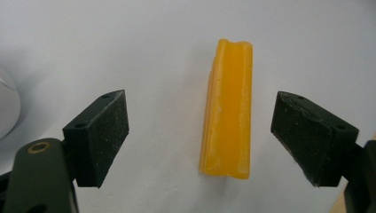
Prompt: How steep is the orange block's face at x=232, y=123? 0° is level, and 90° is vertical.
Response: 2°

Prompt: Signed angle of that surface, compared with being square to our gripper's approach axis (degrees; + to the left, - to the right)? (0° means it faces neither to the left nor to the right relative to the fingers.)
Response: -3

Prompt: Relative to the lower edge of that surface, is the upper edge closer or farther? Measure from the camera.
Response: farther

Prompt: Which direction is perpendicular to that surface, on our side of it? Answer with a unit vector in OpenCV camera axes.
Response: [0.04, -0.30, -0.95]

